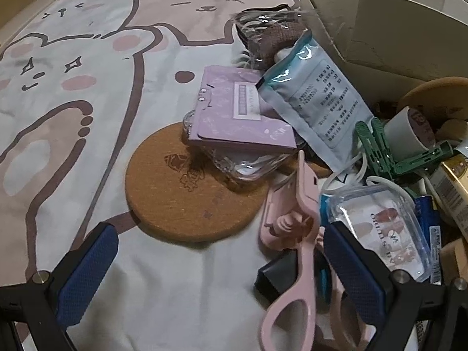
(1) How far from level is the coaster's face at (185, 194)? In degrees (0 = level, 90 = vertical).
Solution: 1°.
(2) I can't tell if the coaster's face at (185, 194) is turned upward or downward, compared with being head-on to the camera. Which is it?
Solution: Up.
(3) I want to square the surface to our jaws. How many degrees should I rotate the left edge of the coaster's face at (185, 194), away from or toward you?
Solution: Turn it 1° toward me.
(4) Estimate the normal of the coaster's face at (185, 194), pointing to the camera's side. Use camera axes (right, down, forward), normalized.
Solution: x=0.04, y=-0.53, z=-0.85
